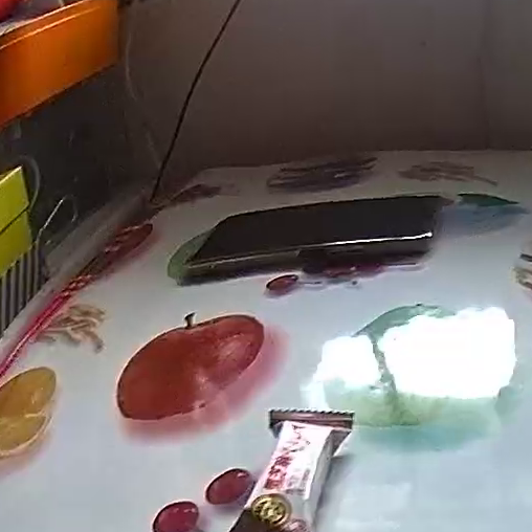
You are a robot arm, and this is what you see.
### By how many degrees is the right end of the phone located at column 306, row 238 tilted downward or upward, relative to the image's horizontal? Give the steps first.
Ends: right column 443, row 225; left column 171, row 262
Result: 8 degrees up

